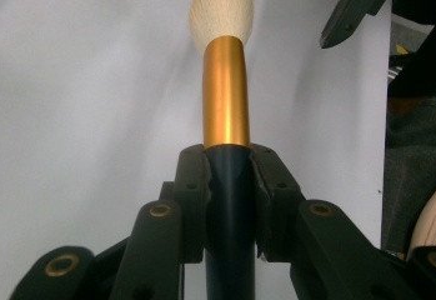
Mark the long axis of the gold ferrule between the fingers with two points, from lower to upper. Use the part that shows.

x=227, y=147 and x=223, y=36

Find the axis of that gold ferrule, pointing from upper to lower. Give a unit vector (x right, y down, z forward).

[0.02, 0.97, -0.26]

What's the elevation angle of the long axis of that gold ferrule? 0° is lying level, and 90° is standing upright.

8 deg

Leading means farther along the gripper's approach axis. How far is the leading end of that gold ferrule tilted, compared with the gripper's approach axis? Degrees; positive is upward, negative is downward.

57

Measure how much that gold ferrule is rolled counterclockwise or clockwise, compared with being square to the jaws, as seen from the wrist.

1 deg CCW

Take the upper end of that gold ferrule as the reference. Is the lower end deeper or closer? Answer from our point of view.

closer

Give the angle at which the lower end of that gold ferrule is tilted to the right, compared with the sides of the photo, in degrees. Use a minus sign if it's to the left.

2

